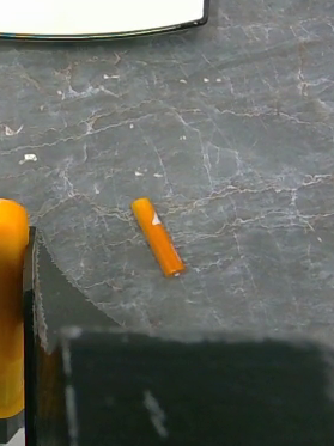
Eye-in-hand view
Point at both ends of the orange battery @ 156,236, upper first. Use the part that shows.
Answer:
137,198 and 177,275
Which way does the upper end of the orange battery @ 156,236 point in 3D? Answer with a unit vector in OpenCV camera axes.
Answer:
x=-0.43, y=-0.84, z=0.34
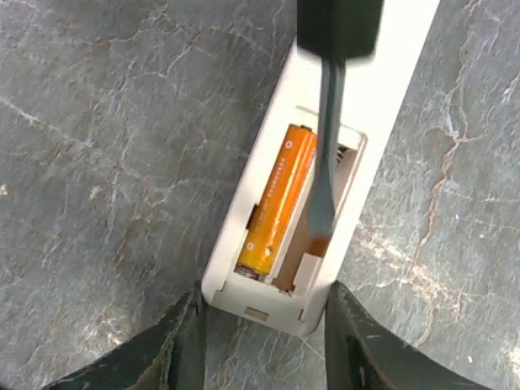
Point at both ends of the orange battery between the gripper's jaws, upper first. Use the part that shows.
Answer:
307,127 and 251,272
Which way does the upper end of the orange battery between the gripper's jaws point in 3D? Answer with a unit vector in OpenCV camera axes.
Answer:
x=0.36, y=-0.93, z=0.04
